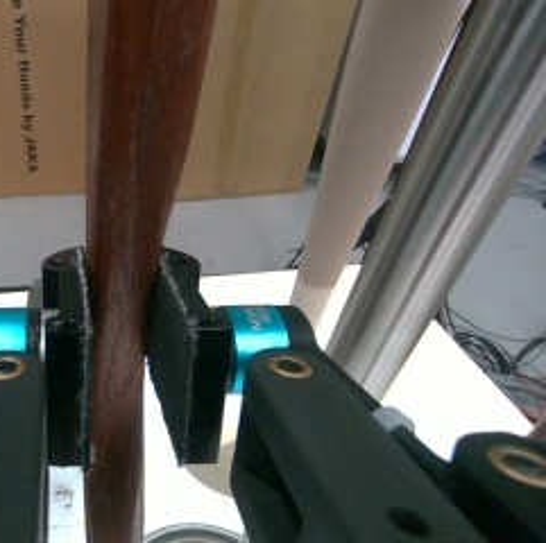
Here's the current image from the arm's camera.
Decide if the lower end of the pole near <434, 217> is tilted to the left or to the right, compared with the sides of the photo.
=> left
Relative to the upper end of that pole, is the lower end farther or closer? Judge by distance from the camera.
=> farther
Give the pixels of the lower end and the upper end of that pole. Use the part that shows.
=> <354, 388> and <541, 1>
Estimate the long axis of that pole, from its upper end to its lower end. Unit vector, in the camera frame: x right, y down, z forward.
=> [-0.19, 0.79, 0.58]
